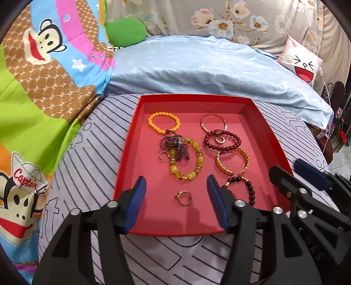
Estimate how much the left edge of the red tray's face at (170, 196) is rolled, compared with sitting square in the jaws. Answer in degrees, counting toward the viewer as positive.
-1
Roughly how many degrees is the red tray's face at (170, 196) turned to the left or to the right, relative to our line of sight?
3 degrees left
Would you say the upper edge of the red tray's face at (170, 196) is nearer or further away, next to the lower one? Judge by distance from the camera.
further away
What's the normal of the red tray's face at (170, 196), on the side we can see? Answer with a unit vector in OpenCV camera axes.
(-0.01, -0.62, -0.78)
